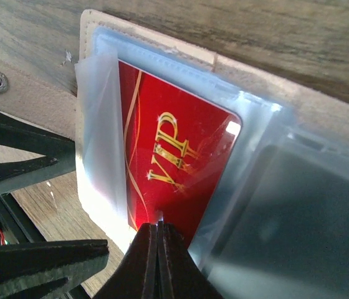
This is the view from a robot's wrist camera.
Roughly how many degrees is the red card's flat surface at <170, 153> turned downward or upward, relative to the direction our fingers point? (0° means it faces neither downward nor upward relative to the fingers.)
Downward by 1 deg
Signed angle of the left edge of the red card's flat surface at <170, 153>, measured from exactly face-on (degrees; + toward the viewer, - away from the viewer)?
-40
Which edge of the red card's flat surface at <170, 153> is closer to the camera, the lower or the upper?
The upper edge
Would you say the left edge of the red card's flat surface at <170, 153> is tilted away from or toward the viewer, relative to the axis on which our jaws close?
Away from the viewer
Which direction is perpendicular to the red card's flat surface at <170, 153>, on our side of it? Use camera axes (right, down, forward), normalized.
[-0.59, 0.33, -0.74]
